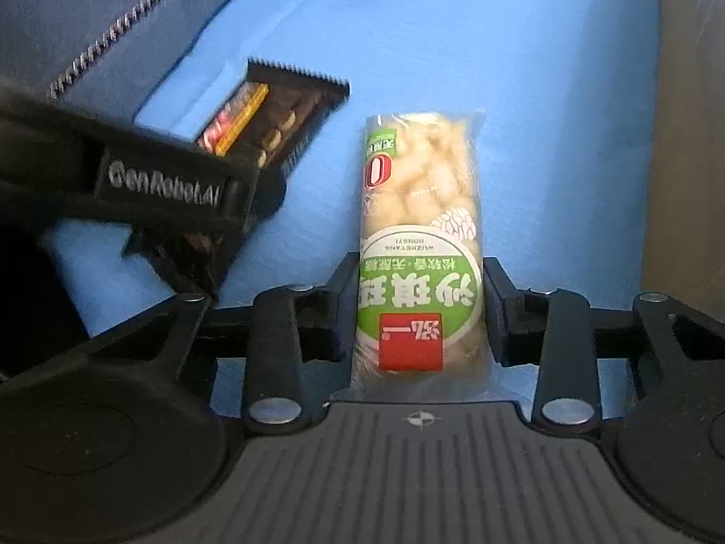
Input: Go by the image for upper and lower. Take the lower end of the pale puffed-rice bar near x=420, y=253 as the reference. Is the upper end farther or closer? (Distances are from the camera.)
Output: Farther.
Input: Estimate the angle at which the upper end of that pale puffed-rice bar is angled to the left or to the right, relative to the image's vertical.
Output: To the left by 3 deg.
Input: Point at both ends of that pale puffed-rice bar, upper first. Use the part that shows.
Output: x=414, y=112 and x=427, y=392
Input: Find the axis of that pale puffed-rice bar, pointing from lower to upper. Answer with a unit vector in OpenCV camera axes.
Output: x=0.02, y=-0.92, z=0.39
